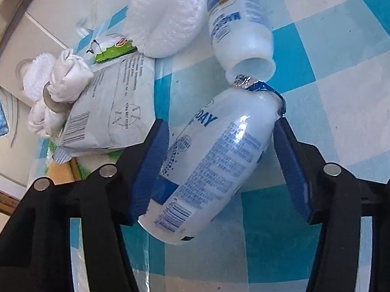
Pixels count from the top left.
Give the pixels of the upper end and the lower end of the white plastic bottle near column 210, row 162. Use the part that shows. column 259, row 80 and column 159, row 239
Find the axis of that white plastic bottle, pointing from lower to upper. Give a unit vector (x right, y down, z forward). (0.53, -0.85, -0.01)
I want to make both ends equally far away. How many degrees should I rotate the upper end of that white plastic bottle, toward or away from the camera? turn it 2° away from the camera
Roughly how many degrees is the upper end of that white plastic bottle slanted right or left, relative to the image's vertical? 32° right
